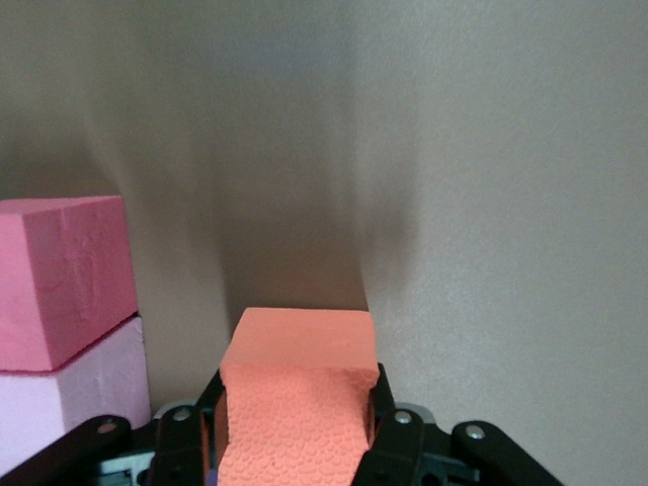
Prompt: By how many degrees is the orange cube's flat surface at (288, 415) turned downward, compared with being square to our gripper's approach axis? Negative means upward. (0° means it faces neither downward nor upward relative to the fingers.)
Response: 2

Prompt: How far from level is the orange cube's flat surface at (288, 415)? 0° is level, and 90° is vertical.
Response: 7°.

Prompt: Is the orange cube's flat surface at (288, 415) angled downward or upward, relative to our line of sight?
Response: Down.

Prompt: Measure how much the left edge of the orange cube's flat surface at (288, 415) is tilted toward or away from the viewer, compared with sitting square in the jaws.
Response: Away by 1°.

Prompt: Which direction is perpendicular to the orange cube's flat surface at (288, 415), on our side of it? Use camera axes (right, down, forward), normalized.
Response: (-0.03, 0.11, -0.99)

